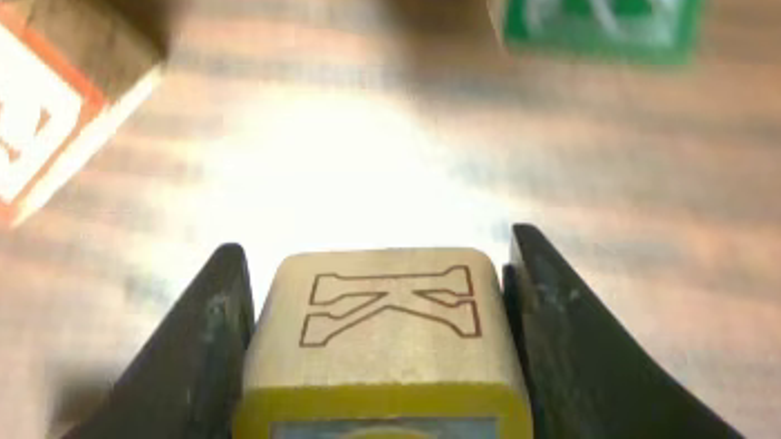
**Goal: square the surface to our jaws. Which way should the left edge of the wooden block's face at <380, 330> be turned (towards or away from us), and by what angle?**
Turn it 3° towards us.

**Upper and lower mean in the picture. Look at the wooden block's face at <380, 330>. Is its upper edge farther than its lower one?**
Yes.

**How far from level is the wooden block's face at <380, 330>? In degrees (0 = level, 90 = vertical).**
83°.

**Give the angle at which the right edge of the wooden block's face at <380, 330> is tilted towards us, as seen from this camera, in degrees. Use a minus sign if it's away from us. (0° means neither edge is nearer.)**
3

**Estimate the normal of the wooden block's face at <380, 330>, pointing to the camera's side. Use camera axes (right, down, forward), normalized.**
[-0.03, -0.84, -0.53]

